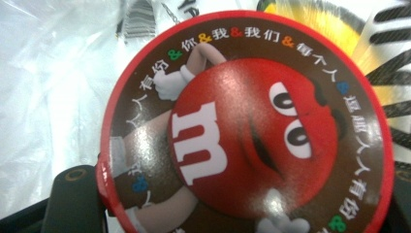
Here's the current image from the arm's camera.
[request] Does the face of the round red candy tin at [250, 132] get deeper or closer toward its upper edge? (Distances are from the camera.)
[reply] Deeper.
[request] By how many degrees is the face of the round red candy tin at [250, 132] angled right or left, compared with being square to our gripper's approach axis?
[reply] 2° left.
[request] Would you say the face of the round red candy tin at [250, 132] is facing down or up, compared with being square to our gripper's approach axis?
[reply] Up.
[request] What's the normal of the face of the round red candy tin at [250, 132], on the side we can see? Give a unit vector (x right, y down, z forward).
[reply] x=-0.02, y=-0.25, z=-0.97
